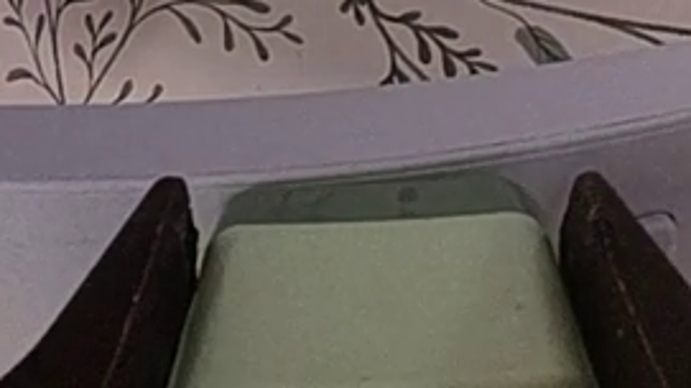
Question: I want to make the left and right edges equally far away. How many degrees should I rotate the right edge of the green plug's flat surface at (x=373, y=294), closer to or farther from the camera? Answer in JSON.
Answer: {"turn": "farther", "degrees": 5}

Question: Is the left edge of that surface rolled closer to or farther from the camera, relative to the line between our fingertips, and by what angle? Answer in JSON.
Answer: {"direction": "farther", "degrees": 2}

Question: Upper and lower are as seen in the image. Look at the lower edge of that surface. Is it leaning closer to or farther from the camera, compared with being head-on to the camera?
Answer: Closer

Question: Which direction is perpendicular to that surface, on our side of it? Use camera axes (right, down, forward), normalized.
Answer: x=-0.06, y=-0.84, z=-0.54

